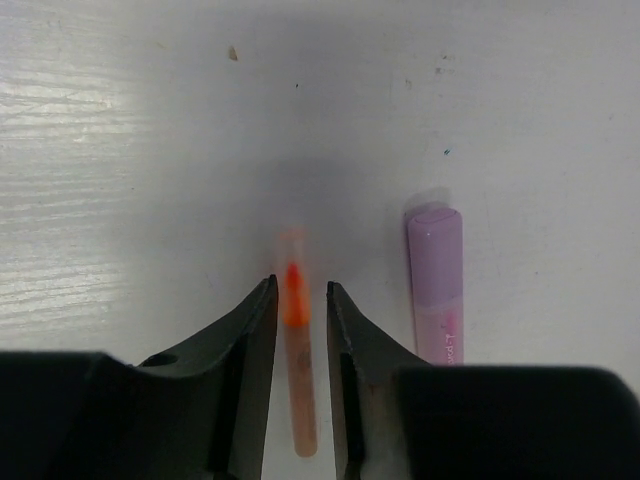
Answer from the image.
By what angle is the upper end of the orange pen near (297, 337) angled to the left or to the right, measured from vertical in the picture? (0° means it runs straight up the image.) to the left by 4 deg
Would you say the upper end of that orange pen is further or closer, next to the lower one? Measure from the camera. closer
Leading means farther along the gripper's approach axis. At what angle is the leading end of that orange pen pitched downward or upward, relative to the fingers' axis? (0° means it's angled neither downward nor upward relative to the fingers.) upward by 59 deg
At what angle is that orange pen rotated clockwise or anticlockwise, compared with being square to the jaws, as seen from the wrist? anticlockwise by 3 deg
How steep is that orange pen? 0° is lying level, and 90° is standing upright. 1 deg
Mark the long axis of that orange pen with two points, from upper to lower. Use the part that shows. (290, 232) and (305, 456)
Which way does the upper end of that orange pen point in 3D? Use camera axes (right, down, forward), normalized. x=-0.04, y=-0.94, z=-0.33
